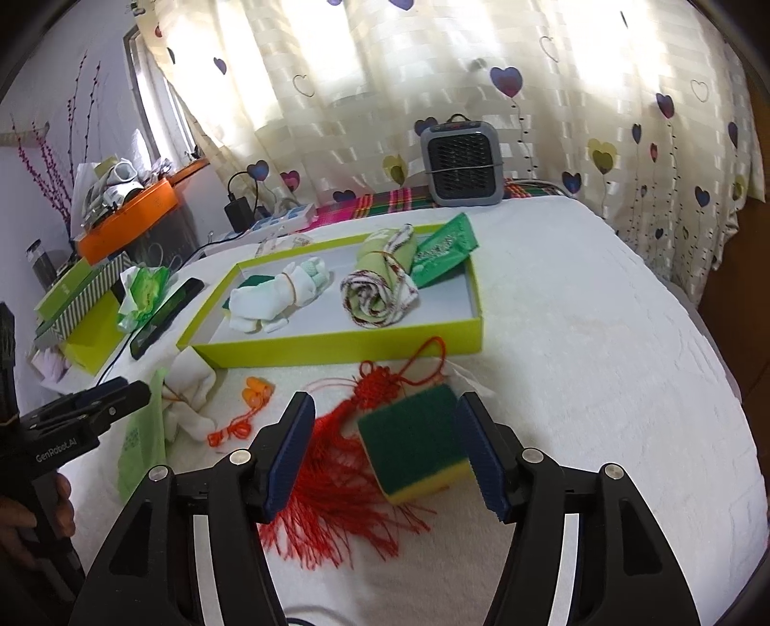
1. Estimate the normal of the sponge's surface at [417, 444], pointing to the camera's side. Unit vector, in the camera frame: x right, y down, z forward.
[-0.20, -0.74, -0.65]
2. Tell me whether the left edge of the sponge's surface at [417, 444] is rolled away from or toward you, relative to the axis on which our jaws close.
away
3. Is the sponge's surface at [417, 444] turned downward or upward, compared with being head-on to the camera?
up
